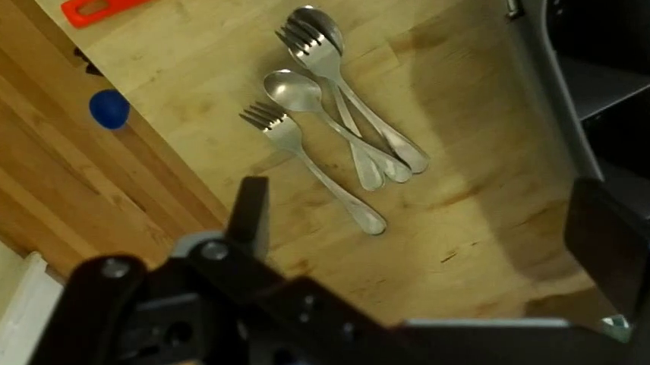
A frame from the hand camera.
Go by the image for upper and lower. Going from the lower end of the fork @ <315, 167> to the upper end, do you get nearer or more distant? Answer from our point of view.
Nearer.
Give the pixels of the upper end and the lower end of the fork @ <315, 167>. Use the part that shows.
<252, 102> and <380, 234>
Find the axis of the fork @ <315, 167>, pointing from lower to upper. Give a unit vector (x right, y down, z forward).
(-0.59, -0.61, -0.52)
